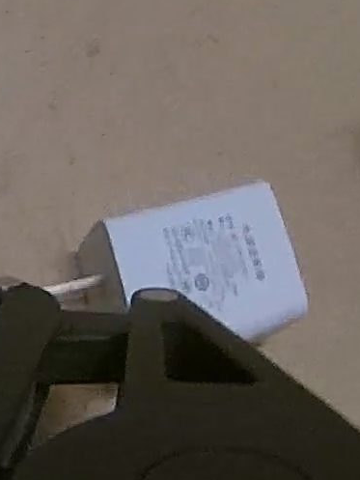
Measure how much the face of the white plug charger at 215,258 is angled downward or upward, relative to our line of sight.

20° up

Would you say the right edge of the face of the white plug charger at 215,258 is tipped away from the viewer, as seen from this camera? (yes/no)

yes

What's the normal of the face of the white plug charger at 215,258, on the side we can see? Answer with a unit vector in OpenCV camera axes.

(0.40, -0.32, -0.86)

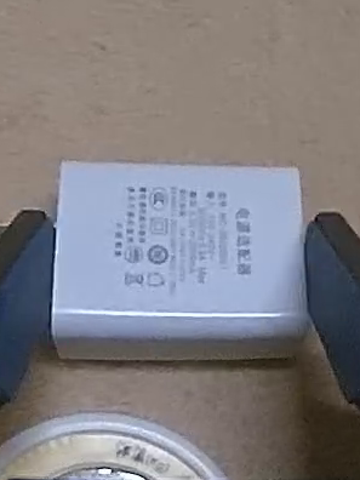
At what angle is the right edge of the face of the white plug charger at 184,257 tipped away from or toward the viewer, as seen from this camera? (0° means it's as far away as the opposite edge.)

3° away

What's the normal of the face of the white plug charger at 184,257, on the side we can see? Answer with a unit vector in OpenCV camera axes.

(0.05, -0.38, -0.93)

